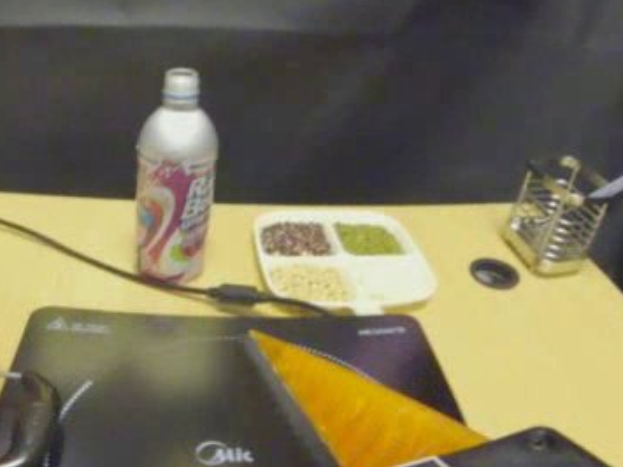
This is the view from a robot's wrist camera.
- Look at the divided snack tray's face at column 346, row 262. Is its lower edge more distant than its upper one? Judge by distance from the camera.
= No.
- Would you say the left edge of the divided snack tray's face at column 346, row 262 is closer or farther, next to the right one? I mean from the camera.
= Closer.
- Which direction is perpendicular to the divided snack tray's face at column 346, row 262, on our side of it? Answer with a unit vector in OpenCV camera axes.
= [0.12, -0.83, -0.55]
